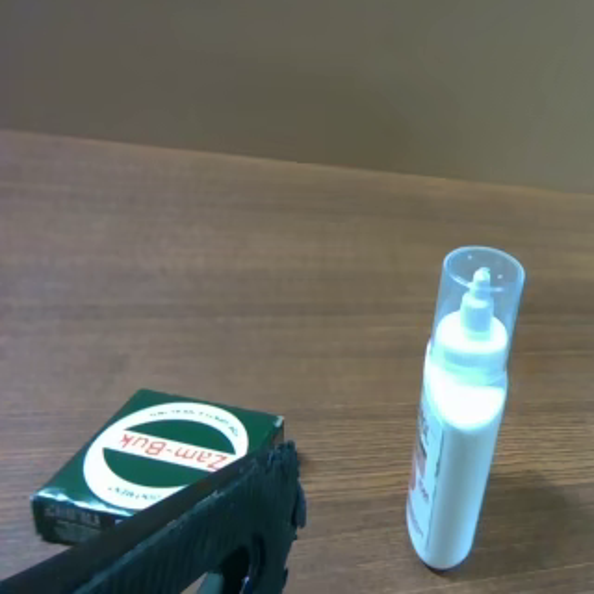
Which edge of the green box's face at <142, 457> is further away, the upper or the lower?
The upper edge.
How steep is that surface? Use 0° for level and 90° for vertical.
2°.
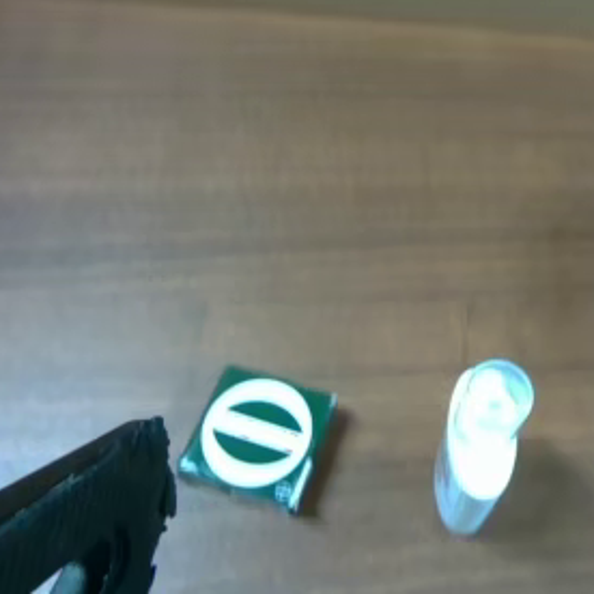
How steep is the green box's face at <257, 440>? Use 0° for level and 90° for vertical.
1°.
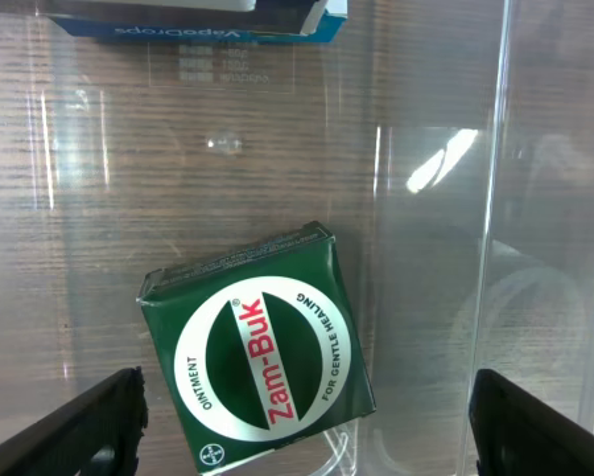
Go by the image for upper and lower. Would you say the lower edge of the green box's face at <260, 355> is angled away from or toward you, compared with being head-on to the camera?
Away from me.
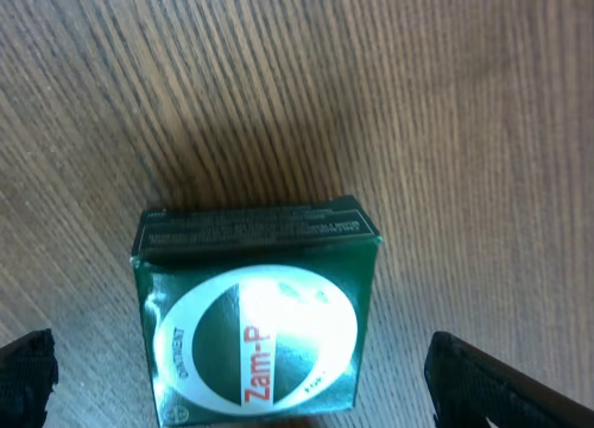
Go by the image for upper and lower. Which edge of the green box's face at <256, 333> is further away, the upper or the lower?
The lower edge.
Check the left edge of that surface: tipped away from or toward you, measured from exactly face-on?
Toward me.
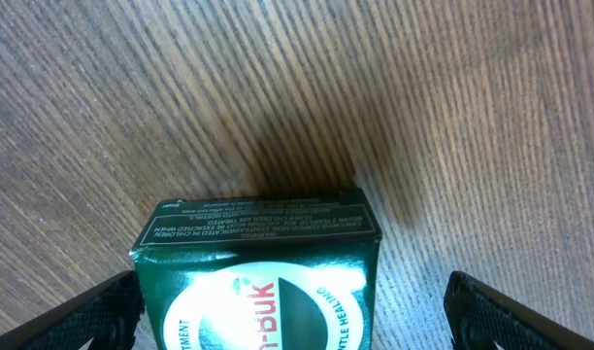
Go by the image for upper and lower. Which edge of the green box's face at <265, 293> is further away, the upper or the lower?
The lower edge.
